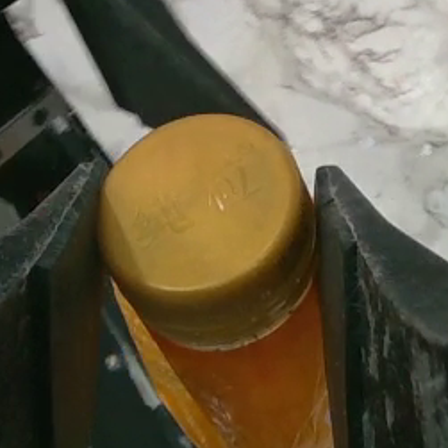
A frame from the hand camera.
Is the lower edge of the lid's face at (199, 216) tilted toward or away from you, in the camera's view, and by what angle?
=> 29° toward.
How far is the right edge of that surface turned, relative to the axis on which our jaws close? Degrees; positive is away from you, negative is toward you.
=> -8
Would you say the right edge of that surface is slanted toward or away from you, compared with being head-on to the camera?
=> Toward.
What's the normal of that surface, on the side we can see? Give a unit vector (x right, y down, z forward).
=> (-0.19, -0.47, -0.86)
